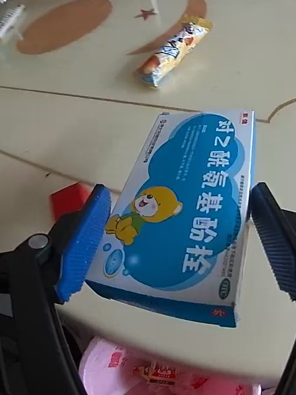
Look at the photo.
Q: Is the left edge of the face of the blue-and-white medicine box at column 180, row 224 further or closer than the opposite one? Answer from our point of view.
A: further
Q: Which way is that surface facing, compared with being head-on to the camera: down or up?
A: up
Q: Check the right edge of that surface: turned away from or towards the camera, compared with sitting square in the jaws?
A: towards
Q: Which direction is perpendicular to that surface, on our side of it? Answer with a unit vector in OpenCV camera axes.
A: x=-0.29, y=-0.57, z=-0.77
